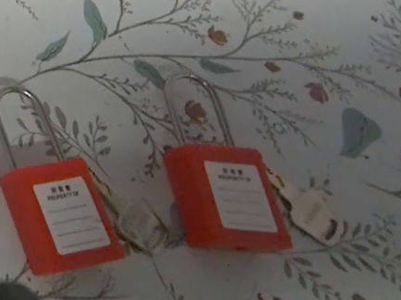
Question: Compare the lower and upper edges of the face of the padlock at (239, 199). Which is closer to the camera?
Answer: The lower edge

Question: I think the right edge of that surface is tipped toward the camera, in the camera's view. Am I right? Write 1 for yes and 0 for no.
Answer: 0

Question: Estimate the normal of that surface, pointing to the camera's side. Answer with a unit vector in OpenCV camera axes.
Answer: [0.59, -0.29, -0.75]

